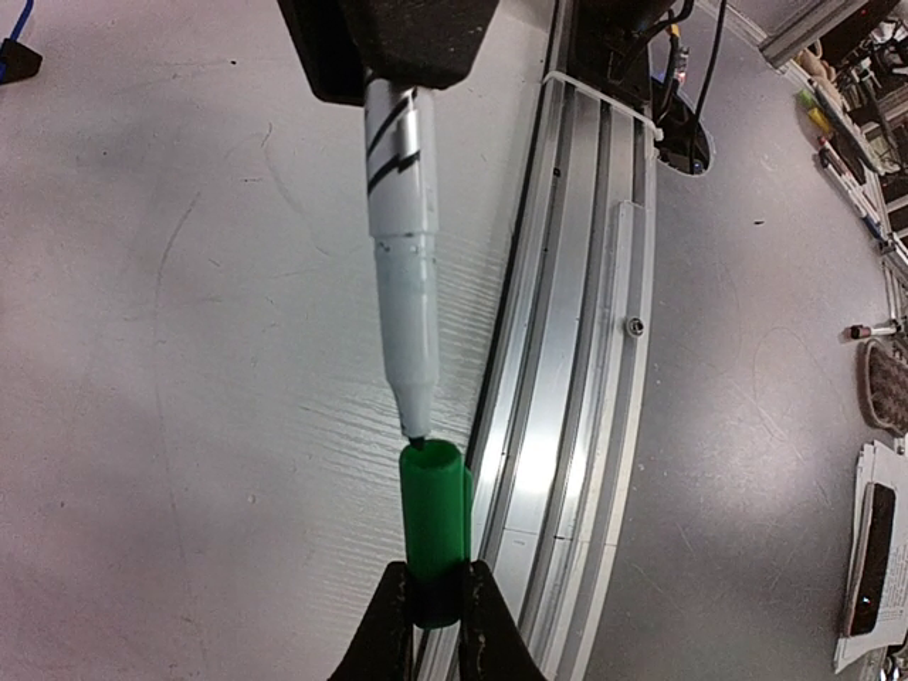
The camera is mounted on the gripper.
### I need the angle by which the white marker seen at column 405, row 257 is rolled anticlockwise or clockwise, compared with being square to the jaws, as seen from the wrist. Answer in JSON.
{"direction": "anticlockwise", "degrees": 2}

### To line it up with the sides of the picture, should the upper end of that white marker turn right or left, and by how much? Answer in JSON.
{"turn": "right", "degrees": 3}

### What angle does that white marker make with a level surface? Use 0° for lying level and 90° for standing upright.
26°

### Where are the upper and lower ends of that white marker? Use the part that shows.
column 397, row 75 and column 416, row 439

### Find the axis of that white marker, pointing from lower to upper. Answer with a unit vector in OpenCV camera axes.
[-0.03, -0.97, -0.25]

